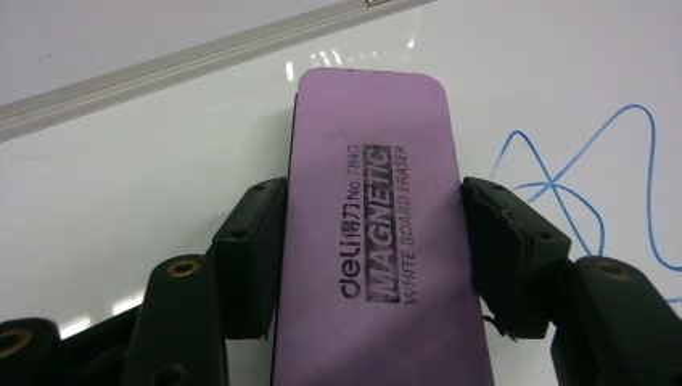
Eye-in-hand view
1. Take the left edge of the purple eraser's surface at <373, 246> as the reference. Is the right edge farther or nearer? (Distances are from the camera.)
farther
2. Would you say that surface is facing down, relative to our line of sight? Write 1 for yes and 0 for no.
0
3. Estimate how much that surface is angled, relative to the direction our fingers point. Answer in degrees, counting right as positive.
6
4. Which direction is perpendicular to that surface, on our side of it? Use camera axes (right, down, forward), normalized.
x=0.07, y=-0.42, z=-0.90
